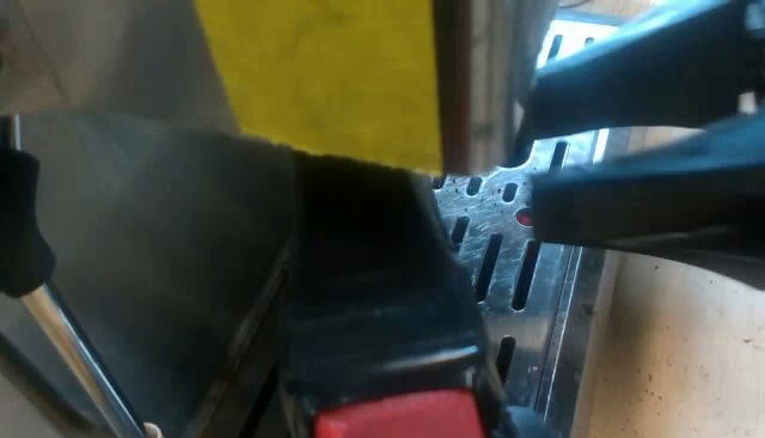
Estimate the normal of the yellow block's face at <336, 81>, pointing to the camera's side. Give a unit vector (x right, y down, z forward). x=-0.40, y=0.57, z=-0.72
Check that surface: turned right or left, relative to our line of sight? Left.
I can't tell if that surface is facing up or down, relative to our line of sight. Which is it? Down.
